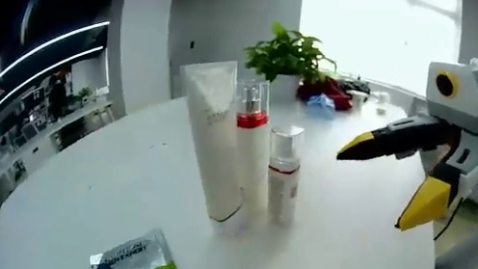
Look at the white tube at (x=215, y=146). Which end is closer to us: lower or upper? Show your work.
Ends: upper (x=211, y=62); lower (x=228, y=231)
Axis, lower to upper (right, down, forward): x=-0.05, y=-0.95, z=-0.32
Result: The upper end.
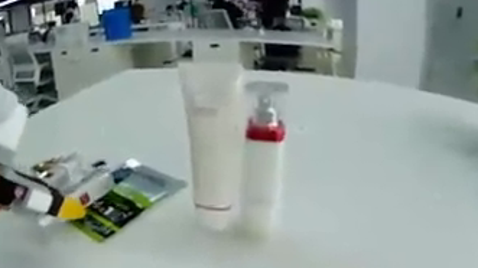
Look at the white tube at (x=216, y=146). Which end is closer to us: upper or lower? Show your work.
Ends: upper (x=211, y=62); lower (x=217, y=229)
Axis, lower to upper (right, down, forward): x=0.00, y=-0.94, z=-0.35
Result: The upper end.
